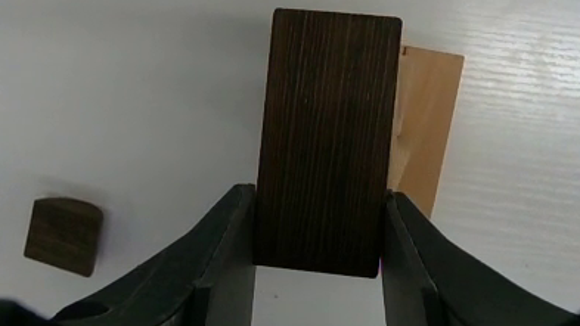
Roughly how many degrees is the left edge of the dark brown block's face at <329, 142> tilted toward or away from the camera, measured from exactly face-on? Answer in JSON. {"direction": "away", "degrees": 7}
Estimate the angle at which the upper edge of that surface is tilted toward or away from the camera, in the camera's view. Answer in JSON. {"direction": "toward", "degrees": 4}
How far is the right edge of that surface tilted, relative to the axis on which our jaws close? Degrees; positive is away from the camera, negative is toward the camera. -8
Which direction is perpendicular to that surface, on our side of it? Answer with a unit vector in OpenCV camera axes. (-0.19, 0.11, -0.98)
